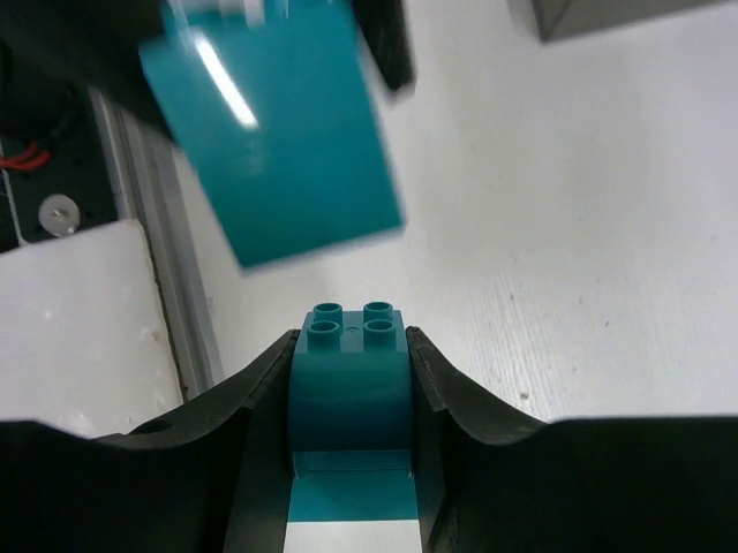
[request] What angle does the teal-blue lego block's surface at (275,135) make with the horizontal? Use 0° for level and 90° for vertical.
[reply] 30 degrees
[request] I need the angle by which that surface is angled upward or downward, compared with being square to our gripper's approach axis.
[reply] 22 degrees upward
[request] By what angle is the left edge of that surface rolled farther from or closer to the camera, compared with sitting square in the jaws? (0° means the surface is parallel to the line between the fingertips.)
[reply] 1 degree closer to the camera
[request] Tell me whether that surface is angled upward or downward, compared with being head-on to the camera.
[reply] downward
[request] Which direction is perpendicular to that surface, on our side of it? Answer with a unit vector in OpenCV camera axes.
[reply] [0.01, 0.47, -0.88]
